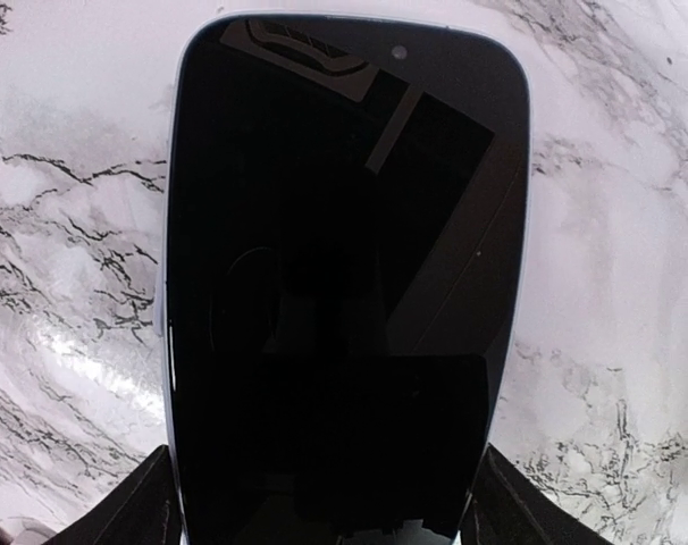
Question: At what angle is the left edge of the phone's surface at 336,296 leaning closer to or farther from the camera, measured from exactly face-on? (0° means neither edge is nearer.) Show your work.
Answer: Normal (right, down, forward): [0.08, 0.14, -0.99]
Result: closer to the camera by 4°

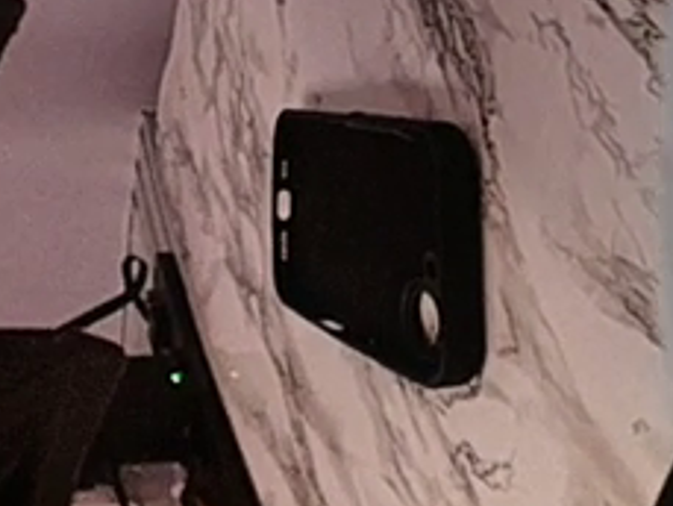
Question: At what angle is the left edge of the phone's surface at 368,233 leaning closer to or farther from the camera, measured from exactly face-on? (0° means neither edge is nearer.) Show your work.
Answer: Normal (right, down, forward): [-0.92, 0.11, -0.37]
Result: farther from the camera by 66°

